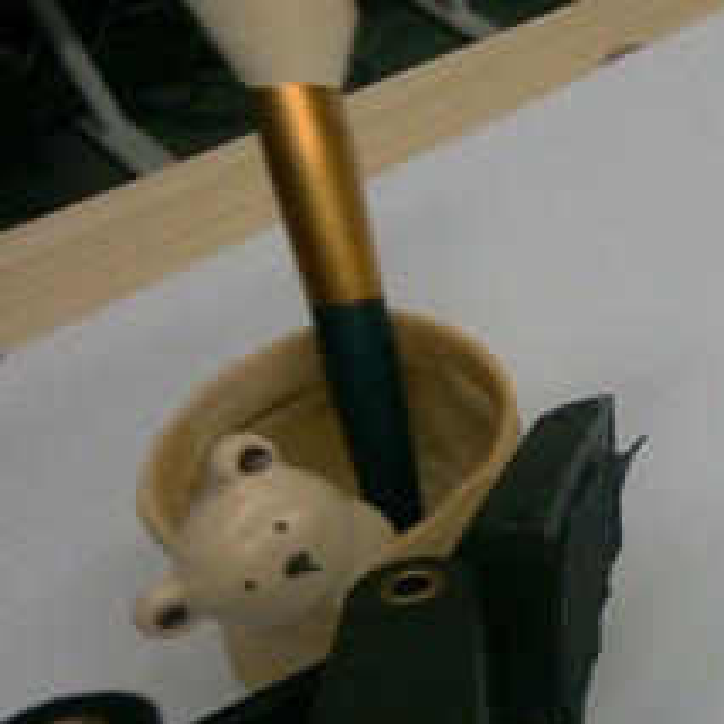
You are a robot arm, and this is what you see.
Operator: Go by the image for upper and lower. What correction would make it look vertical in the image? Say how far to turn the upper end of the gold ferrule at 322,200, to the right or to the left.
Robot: turn it 14 degrees right
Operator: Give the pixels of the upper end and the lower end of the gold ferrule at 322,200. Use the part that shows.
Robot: 293,87 and 348,303
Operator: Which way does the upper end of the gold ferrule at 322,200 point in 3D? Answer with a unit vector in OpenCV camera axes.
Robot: x=-0.22, y=-0.97, z=-0.14
